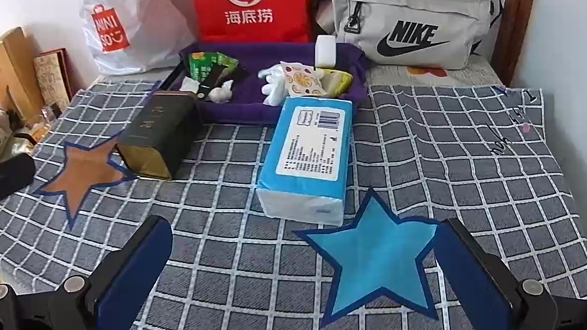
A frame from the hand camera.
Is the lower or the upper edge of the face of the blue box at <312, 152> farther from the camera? upper
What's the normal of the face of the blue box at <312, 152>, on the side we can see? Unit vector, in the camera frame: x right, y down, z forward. [-0.05, -0.65, -0.76]
